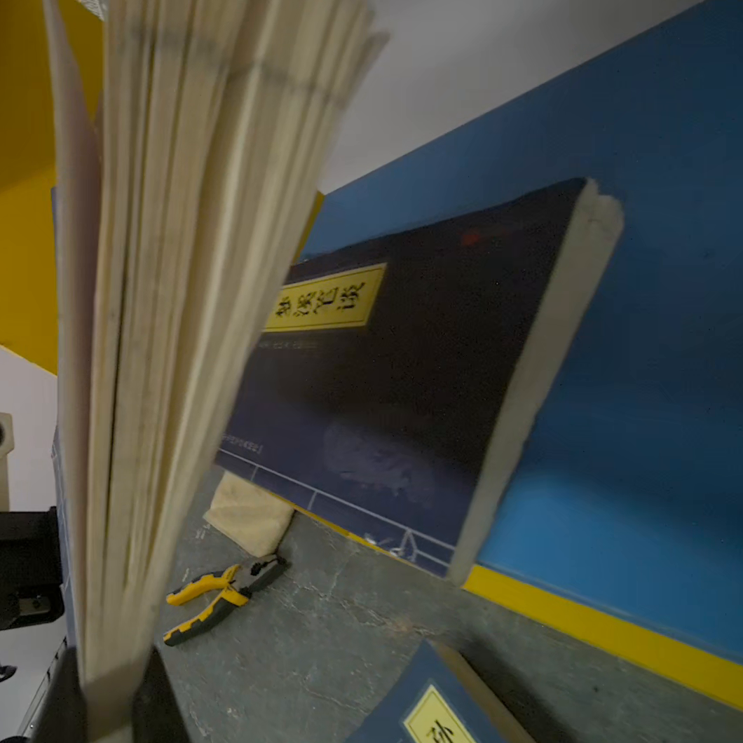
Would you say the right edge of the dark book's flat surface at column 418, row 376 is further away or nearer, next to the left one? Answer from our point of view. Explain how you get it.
Normal (right, down, forward): [-0.68, -0.39, -0.63]
Result: nearer
